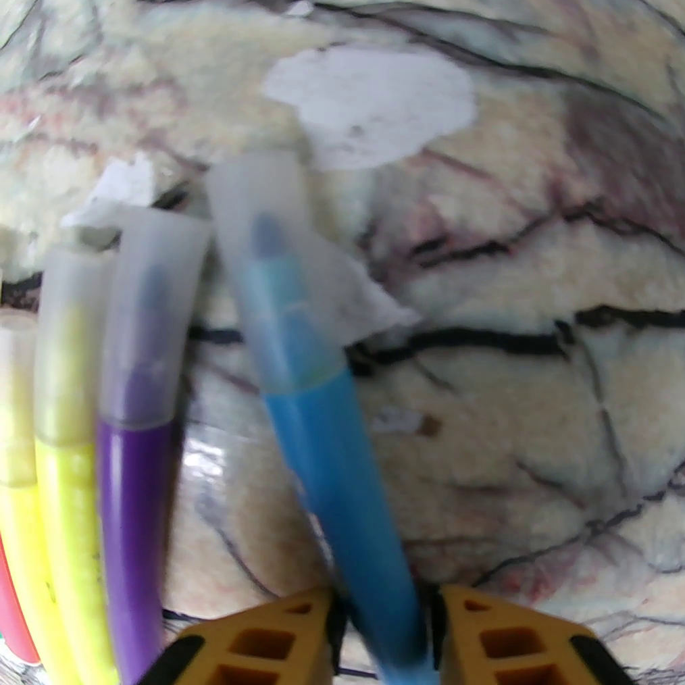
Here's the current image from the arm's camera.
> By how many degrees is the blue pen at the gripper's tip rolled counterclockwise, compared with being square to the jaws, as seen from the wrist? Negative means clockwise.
16
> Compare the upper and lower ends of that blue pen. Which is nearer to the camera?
Upper.
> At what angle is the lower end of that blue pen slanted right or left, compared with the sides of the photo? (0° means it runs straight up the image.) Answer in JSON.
{"direction": "right", "degrees": 19}
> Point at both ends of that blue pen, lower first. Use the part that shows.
[421, 681] and [240, 157]
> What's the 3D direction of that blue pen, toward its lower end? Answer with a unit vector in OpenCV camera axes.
x=0.29, y=0.95, z=0.14
